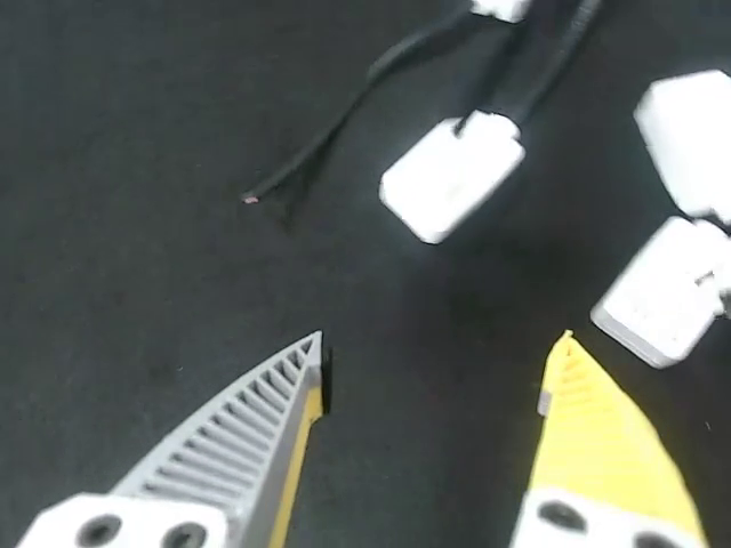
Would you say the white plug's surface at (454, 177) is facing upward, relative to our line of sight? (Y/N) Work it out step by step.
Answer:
Normal (right, down, forward): (0.07, -0.16, -0.99)
Result: Y
